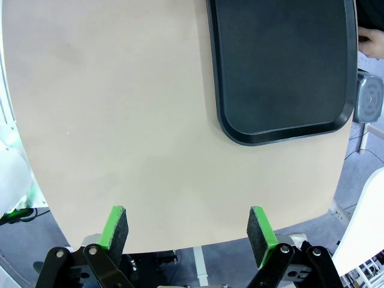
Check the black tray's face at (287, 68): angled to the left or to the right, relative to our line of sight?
right
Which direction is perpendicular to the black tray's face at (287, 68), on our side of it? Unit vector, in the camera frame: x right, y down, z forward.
(0.12, 0.40, -0.91)
